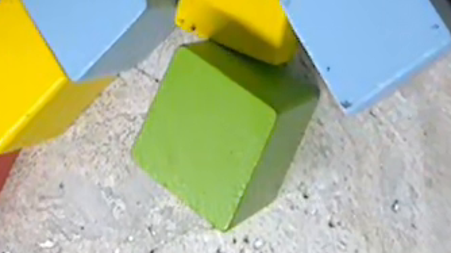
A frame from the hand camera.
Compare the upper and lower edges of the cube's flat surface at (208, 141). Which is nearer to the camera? the upper edge
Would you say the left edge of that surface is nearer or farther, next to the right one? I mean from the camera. farther
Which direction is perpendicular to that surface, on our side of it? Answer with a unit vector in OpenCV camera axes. (-0.40, 0.13, -0.91)
